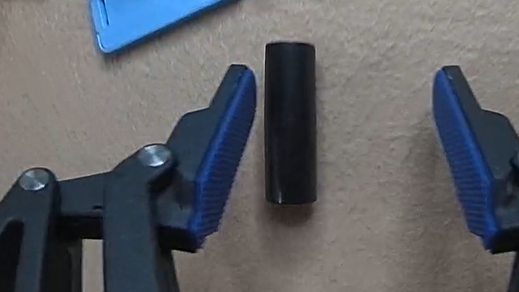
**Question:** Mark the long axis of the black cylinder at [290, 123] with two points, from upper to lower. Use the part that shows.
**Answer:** [288, 42] and [293, 205]

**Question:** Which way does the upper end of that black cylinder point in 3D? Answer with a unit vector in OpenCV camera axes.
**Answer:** [-0.02, -1.00, -0.07]

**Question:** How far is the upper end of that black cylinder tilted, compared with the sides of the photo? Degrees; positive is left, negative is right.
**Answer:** 2

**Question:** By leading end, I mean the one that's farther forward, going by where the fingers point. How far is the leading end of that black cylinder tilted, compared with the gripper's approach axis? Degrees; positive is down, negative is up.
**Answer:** -55

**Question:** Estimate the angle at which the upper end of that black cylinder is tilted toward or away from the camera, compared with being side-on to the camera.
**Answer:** 1 deg toward

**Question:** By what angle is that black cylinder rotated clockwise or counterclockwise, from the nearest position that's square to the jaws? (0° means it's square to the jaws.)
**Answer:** 3 deg counterclockwise

